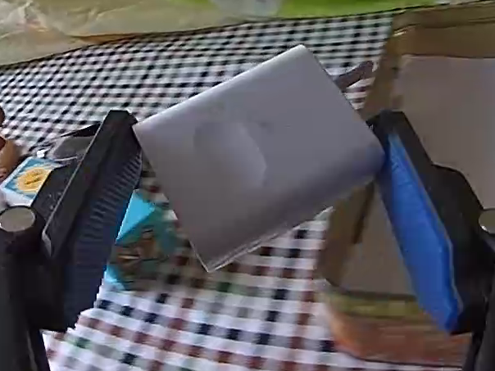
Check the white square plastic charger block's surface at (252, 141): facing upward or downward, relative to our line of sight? Up
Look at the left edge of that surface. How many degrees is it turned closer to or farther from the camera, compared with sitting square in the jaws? Farther by 3°
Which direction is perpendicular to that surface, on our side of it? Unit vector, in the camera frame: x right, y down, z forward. [-0.06, -0.26, -0.96]
